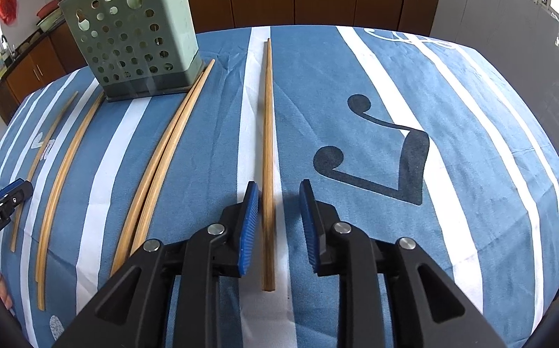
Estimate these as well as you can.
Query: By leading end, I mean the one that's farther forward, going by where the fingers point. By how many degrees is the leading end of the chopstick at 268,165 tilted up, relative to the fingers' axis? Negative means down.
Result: 35
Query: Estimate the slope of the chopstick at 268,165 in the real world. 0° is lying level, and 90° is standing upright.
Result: 0°.
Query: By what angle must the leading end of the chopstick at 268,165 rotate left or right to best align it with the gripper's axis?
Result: Turn it 2° right.
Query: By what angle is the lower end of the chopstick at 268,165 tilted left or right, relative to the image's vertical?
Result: 0°.
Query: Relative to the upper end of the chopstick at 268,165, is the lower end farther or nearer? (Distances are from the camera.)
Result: Nearer.
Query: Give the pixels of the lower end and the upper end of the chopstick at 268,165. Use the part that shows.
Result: 269,291 and 269,38
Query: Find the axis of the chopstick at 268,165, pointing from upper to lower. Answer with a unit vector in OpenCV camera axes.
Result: (0.03, 0.87, -0.50)
